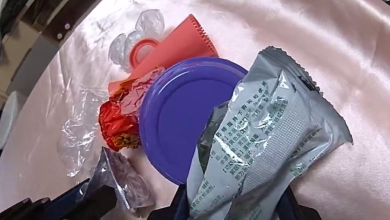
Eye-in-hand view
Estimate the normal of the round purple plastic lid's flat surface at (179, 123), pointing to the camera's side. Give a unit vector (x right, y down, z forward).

[-0.01, -0.01, -1.00]

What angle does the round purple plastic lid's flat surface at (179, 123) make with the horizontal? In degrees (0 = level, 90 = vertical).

36°

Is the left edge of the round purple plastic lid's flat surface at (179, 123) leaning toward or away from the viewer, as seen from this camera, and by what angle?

away by 4°

